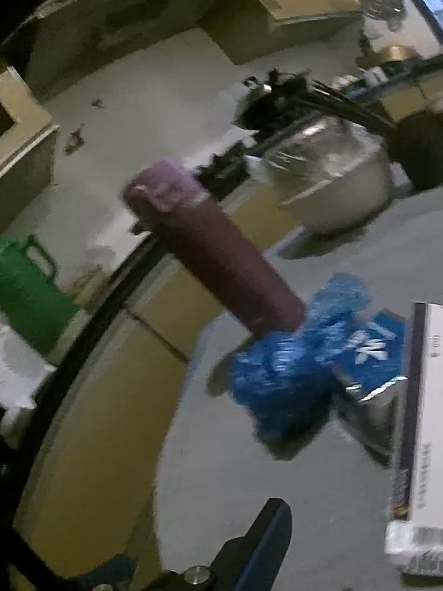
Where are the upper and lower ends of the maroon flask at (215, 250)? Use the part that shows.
(142, 169) and (291, 333)
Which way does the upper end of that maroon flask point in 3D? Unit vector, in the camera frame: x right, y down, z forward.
[-0.69, -0.68, -0.26]
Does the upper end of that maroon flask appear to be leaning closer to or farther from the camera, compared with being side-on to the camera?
closer
